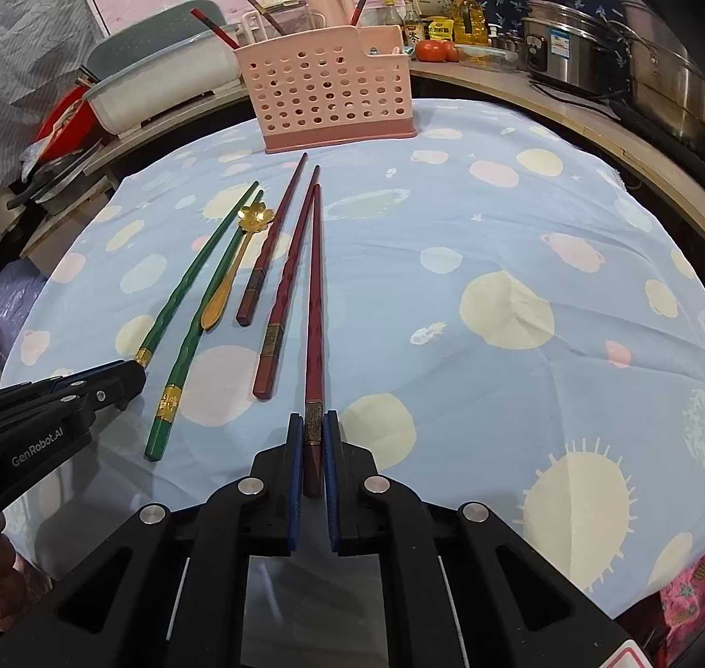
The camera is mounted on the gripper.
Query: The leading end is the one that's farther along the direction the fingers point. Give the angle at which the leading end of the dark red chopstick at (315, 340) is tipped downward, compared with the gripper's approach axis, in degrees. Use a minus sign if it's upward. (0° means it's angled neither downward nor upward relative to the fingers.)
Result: -39
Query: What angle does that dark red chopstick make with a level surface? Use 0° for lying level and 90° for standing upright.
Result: 2°
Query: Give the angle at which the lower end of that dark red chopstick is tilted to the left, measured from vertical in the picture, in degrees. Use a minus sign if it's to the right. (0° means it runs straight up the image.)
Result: 1
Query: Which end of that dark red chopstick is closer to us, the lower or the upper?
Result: lower
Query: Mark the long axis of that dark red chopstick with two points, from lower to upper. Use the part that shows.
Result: (312, 497) and (318, 183)
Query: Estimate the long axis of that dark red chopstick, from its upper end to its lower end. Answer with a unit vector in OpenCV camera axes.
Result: [0.06, 0.78, -0.62]
